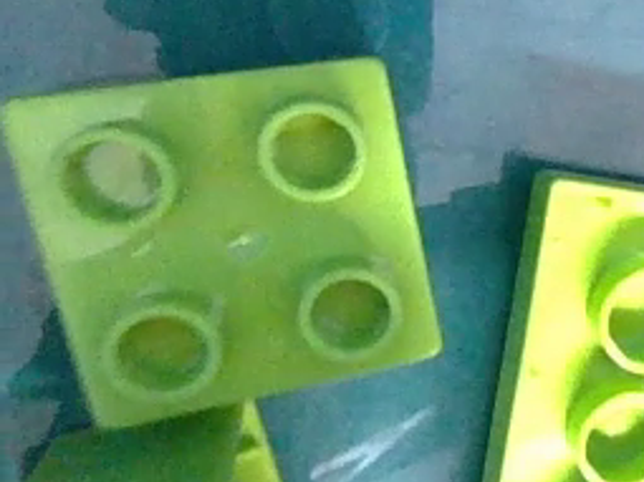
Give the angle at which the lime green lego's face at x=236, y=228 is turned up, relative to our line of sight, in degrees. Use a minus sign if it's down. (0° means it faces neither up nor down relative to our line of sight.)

-8

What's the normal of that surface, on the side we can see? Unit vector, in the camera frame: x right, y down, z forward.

[-0.02, 0.15, -0.99]

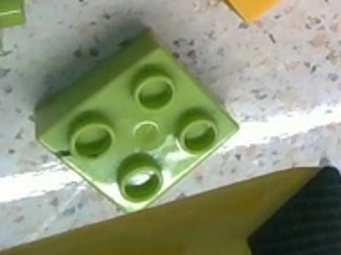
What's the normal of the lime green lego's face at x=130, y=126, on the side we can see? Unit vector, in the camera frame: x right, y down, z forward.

[0.18, 0.30, -0.94]

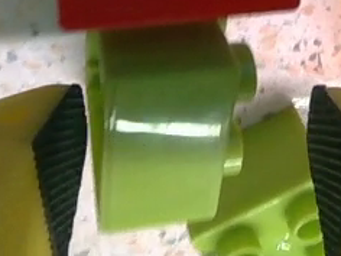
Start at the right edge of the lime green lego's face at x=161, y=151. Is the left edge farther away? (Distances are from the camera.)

No

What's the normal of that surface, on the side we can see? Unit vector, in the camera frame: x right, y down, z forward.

[0.17, 0.72, -0.67]

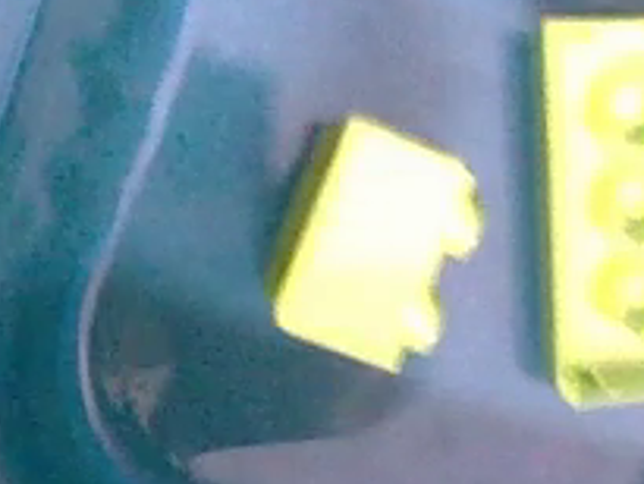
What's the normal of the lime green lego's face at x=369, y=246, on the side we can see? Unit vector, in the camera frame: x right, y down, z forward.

[0.10, 0.07, -0.99]

